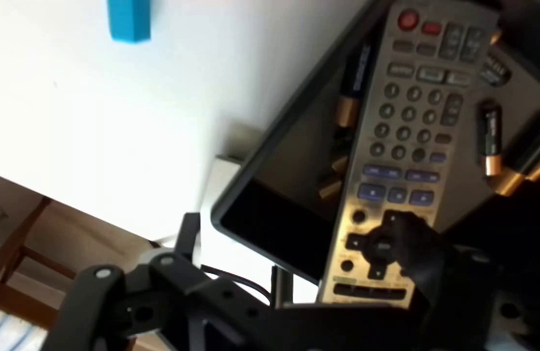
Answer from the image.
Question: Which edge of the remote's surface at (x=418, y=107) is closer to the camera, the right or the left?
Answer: left

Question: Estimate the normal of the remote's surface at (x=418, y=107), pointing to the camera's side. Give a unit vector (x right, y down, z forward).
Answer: x=0.14, y=0.28, z=-0.95

